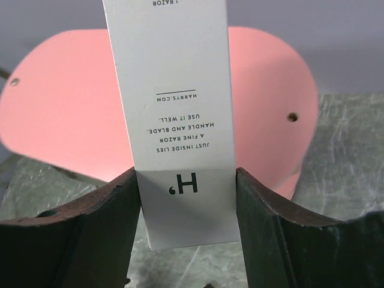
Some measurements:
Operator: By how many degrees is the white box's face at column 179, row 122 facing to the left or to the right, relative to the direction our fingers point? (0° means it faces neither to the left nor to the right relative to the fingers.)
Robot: Right by 3 degrees.
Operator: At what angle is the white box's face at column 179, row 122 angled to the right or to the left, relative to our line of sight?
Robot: Left by 3 degrees.
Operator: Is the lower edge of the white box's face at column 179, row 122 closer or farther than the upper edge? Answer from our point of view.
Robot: Farther.
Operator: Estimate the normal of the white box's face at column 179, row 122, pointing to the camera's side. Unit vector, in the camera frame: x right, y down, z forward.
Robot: x=0.01, y=0.27, z=-0.96
